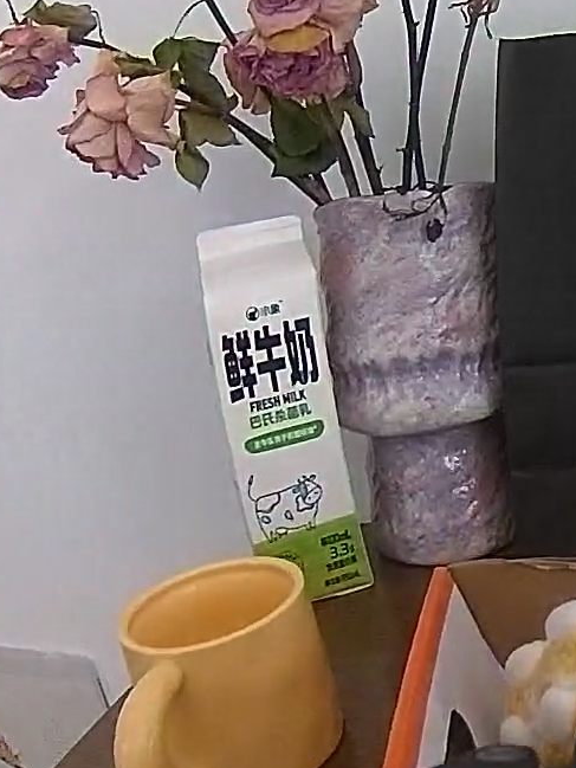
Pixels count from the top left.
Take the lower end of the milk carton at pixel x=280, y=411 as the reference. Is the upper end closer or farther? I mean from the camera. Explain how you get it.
Ends: upper x=256, y=220; lower x=321, y=600
Axis, lower to upper (right, down, forward): x=-0.18, y=-0.98, z=-0.13
Result: closer
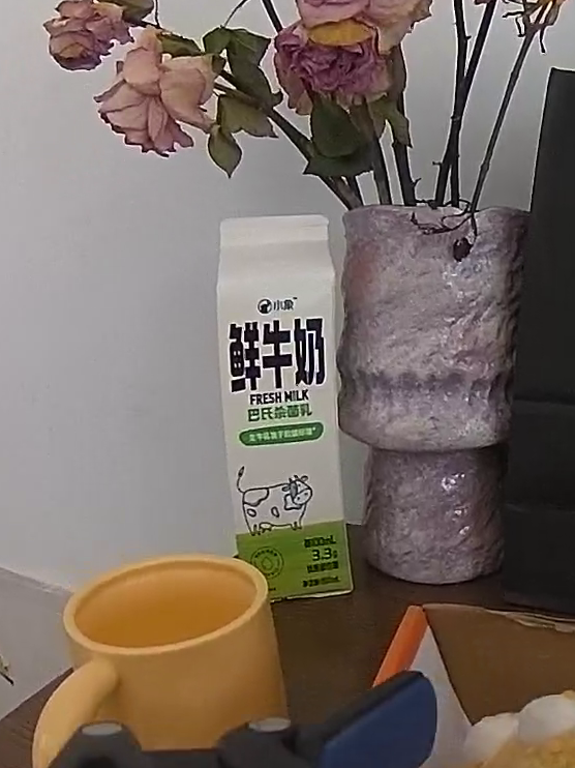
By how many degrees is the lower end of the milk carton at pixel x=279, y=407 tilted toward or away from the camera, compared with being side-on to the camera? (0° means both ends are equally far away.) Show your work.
Ends: lower x=294, y=599; upper x=281, y=215
Axis, upper to lower (right, down, forward): x=0.04, y=0.99, z=0.13
Result: away by 10 deg
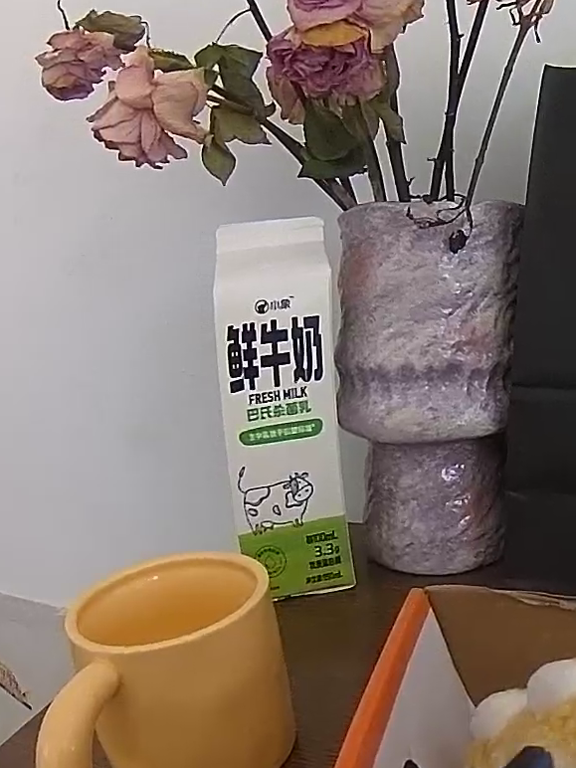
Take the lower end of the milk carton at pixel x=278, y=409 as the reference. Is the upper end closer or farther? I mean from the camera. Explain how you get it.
Ends: upper x=271, y=219; lower x=303, y=598
Axis, lower to upper (right, down, forward): x=-0.10, y=-0.99, z=-0.10
Result: closer
